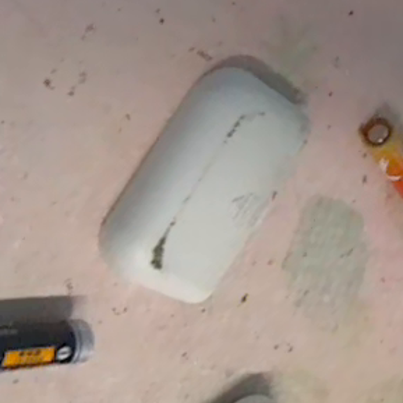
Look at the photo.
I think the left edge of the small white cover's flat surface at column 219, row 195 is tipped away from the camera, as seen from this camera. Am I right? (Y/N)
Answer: N
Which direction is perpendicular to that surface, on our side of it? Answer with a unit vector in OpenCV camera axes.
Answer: [0.57, 0.41, -0.71]
